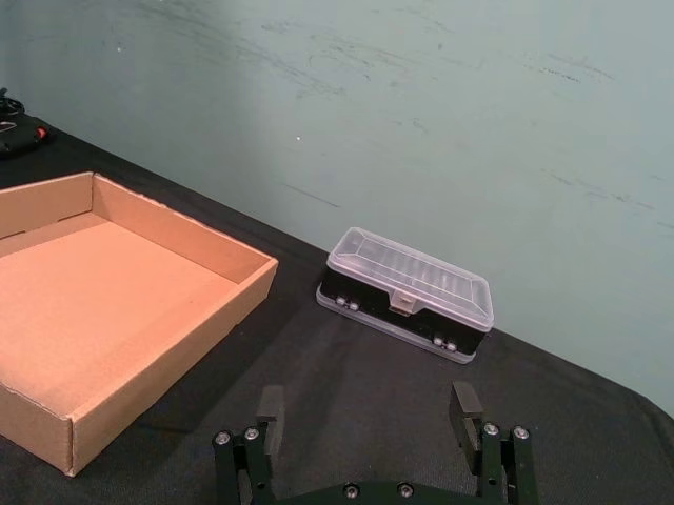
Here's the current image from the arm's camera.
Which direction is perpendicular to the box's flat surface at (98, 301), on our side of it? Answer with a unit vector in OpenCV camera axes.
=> x=0.31, y=-0.84, z=-0.45
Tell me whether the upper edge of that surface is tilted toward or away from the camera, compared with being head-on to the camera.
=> away from the camera
